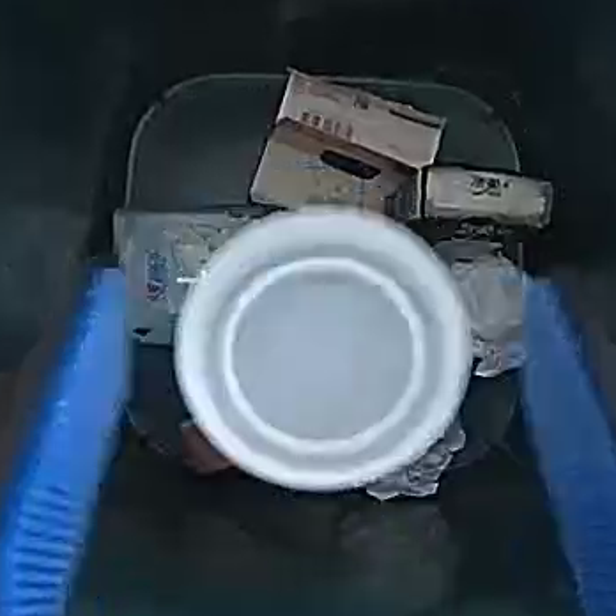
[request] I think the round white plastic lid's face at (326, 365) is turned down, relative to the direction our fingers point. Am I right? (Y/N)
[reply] N
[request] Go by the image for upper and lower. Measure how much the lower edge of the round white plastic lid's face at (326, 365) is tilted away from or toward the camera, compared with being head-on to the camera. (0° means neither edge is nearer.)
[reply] 2 degrees toward the camera
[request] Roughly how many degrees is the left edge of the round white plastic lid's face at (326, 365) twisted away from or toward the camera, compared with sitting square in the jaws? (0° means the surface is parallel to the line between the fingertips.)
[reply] 4 degrees toward the camera
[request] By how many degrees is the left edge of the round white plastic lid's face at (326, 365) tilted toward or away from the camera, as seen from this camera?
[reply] 6 degrees toward the camera
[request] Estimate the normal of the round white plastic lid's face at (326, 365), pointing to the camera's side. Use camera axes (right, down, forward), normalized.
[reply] x=0.08, y=-0.09, z=-0.99
